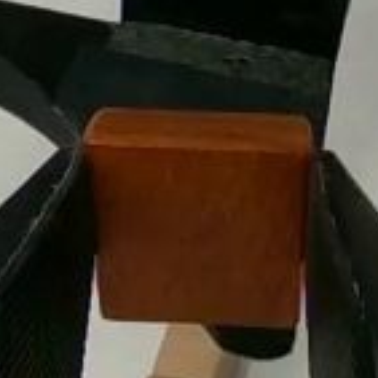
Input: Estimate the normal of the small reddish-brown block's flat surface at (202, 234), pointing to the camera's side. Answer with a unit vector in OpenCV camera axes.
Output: (-0.02, 0.55, -0.83)
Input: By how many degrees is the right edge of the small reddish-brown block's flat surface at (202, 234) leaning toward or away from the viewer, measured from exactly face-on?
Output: 1 degree toward
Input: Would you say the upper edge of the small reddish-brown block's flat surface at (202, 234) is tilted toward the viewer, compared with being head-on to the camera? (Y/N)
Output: Y
